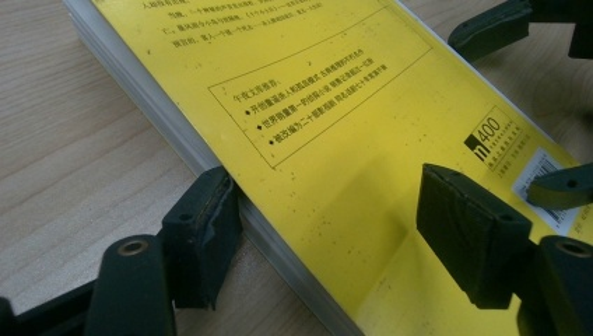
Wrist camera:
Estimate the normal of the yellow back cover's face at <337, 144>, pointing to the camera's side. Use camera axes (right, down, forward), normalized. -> [0.30, -0.40, -0.87]
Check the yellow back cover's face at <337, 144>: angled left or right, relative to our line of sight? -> Right.
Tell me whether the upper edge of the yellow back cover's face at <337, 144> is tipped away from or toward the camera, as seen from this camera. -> Away.
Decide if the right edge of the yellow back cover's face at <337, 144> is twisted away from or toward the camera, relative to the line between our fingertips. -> Away.
